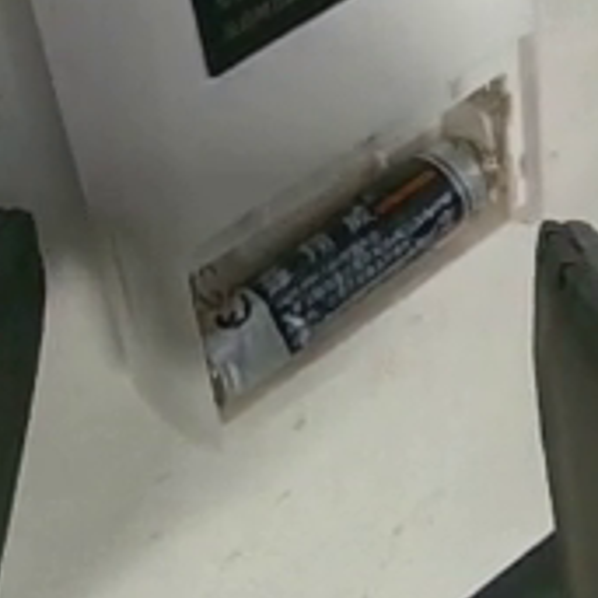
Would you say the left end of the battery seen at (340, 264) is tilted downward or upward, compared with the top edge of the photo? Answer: Down.
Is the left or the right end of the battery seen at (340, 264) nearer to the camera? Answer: Left.
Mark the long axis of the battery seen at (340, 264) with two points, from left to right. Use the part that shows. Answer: (200, 372) and (478, 157)
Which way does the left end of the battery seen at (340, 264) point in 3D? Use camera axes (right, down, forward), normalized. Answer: [-0.70, 0.54, -0.47]
